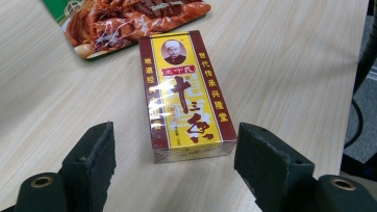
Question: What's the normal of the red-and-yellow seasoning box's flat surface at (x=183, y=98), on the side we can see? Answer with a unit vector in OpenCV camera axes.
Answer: [0.09, -0.58, -0.81]

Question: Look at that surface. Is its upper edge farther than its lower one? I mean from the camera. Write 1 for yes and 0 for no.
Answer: 1

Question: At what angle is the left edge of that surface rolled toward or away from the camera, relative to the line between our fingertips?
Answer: 2 degrees away from the camera

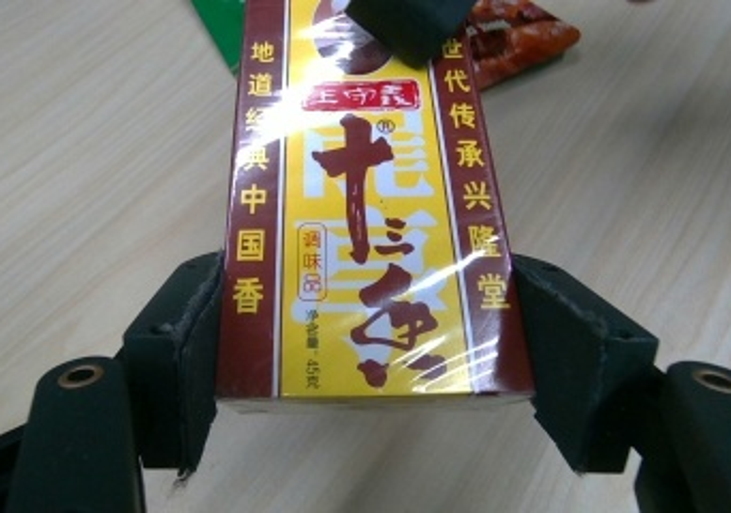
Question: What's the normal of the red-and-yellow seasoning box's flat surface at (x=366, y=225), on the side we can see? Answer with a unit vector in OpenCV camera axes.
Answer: [0.08, -0.37, -0.92]

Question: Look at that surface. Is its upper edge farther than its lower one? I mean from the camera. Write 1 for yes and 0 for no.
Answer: 1

